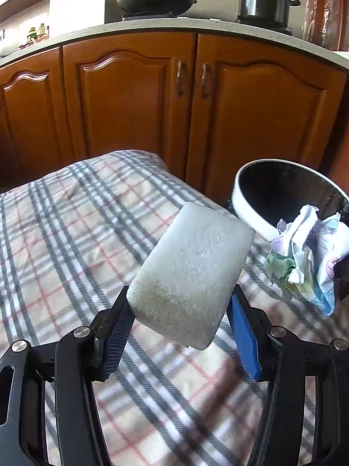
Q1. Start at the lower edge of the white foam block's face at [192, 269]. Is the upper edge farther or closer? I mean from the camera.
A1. Farther.

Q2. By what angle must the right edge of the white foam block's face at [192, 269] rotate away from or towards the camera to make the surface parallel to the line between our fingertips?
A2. Turn it 4° towards the camera.

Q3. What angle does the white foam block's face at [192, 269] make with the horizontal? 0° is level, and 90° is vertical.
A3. 7°.

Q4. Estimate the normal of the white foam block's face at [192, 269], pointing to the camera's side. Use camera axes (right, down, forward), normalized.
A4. (0.06, -0.60, -0.80)

